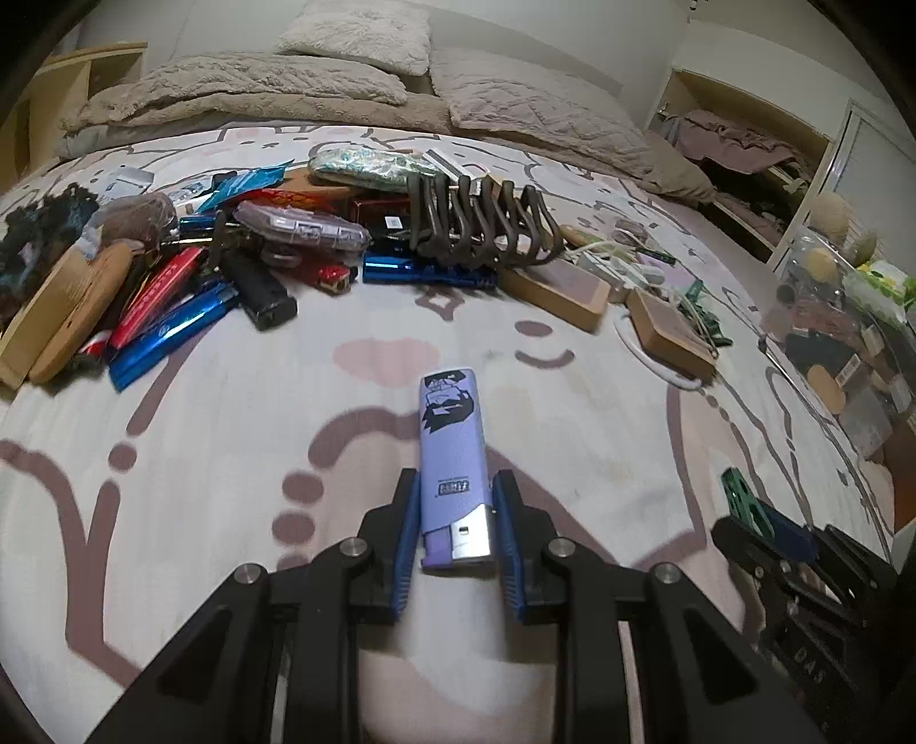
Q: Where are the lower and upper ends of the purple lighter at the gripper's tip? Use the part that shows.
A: column 462, row 567 and column 446, row 370
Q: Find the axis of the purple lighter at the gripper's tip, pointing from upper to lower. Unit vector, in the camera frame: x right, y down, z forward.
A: [0.08, 0.72, -0.69]
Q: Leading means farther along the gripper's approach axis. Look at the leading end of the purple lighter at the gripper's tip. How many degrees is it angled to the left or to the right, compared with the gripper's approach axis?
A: 5 degrees left.
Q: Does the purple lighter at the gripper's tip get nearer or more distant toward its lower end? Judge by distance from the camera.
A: Nearer.
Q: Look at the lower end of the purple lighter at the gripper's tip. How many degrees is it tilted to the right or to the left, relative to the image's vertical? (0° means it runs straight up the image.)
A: 5 degrees right.
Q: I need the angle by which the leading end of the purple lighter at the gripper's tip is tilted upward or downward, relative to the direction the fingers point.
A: 34 degrees up.
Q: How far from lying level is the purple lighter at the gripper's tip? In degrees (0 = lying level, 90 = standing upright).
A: 0 degrees.
